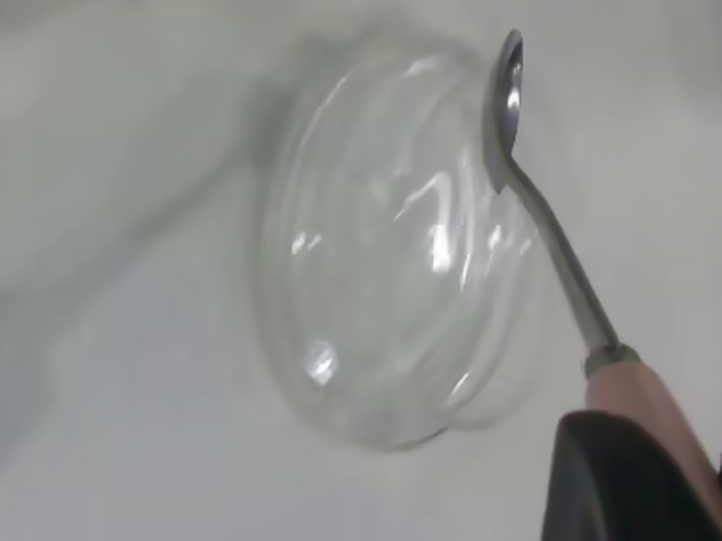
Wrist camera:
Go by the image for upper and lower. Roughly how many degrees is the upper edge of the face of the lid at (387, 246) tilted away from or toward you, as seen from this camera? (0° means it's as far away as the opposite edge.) Toward me by 8°
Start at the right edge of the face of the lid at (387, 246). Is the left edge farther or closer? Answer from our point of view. Closer
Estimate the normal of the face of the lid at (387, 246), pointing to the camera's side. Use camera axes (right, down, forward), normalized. (0.78, 0.10, -0.62)
